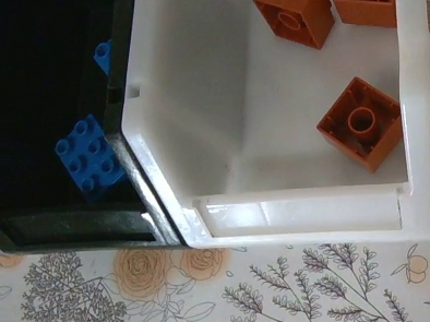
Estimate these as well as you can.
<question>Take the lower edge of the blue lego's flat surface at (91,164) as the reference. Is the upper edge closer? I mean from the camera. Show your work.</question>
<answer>Normal (right, down, forward): (-0.47, -0.30, -0.83)
Result: No.</answer>
